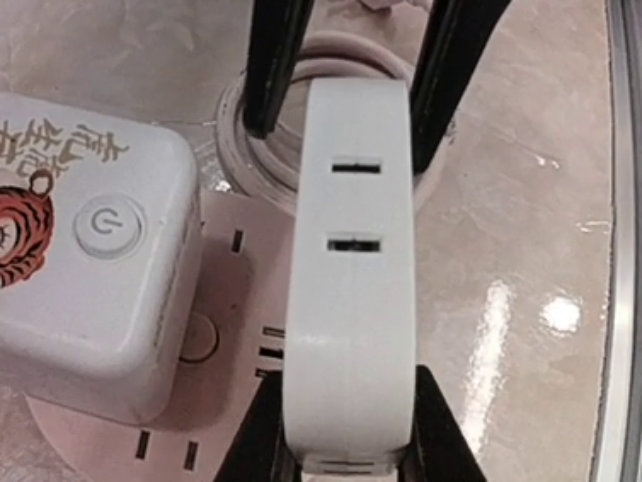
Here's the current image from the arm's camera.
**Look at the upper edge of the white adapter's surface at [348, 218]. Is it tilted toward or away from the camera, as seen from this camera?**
away

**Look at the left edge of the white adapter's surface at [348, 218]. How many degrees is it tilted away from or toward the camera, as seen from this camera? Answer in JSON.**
{"direction": "toward", "degrees": 2}

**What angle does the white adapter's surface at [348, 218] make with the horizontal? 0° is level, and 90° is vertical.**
8 deg

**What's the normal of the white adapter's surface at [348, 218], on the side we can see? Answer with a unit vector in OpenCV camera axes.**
[-0.01, -0.45, -0.89]

